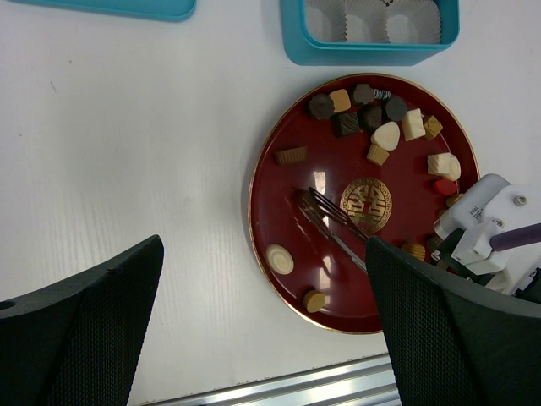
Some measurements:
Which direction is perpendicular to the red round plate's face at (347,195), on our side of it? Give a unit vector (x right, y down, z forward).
x=0.26, y=0.07, z=-0.96
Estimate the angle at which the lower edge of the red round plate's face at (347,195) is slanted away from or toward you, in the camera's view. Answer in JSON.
{"direction": "away", "degrees": 3}
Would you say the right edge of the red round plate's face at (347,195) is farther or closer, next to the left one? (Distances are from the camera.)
Farther.
